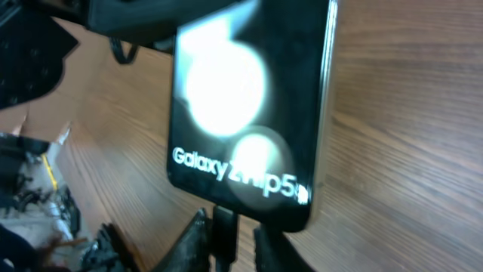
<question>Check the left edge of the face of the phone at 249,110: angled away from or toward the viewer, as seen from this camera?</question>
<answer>away</answer>
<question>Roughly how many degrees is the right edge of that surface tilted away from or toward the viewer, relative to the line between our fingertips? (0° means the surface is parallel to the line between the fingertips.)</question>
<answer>toward by 34 degrees</answer>
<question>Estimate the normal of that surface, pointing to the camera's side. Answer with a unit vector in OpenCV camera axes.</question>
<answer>x=-0.56, y=0.01, z=-0.83</answer>
